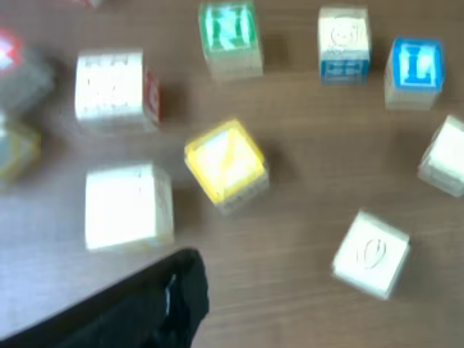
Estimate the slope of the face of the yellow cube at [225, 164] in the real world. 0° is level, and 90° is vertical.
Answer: 4 deg
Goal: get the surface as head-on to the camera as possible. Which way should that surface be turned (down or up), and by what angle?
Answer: Turn it down by 13 deg
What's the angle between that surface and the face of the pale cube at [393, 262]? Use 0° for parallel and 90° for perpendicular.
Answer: 6 deg
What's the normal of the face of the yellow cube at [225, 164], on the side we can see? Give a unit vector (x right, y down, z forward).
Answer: [-0.16, -0.21, -0.97]
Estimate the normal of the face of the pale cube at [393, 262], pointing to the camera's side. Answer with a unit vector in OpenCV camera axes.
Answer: [-0.25, -0.25, -0.94]
